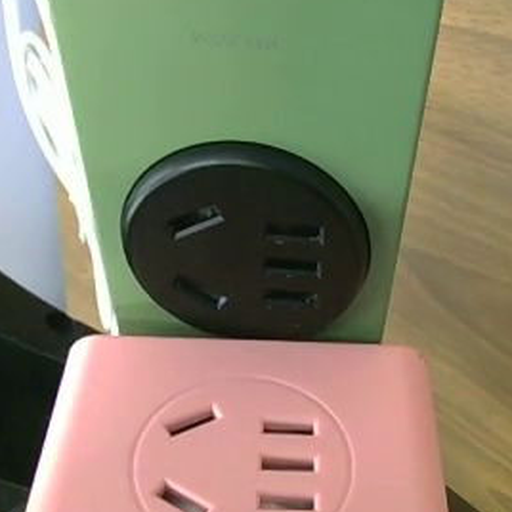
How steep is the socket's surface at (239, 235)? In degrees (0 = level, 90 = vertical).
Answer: 54°
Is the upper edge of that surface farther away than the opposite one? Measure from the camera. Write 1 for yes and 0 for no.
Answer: 0
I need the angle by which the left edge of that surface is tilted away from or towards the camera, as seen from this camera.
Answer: 7° away from the camera
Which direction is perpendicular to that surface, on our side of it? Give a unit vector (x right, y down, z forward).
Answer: x=-0.07, y=0.67, z=-0.74
